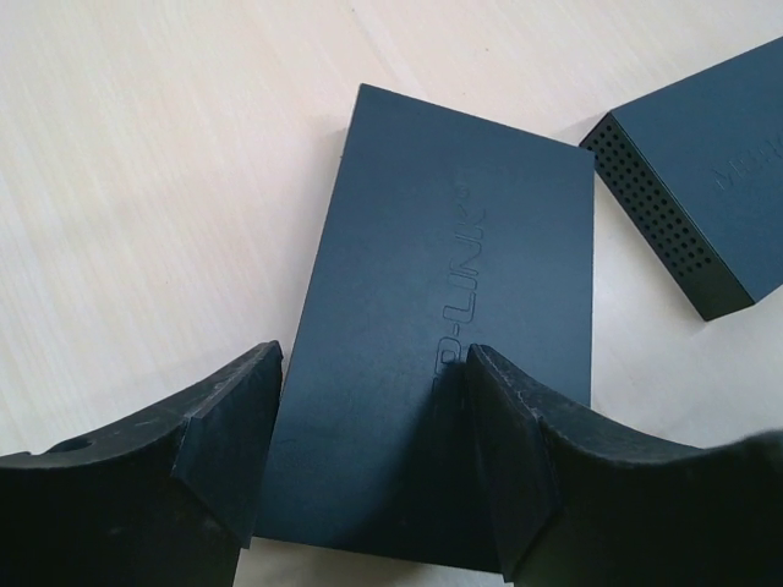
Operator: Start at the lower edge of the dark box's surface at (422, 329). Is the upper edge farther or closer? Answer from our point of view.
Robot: farther
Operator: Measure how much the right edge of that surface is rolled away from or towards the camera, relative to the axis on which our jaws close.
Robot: 13° away
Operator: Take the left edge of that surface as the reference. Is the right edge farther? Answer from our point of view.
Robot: yes
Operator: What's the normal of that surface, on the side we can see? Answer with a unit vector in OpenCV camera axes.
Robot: (0.21, -0.33, -0.92)
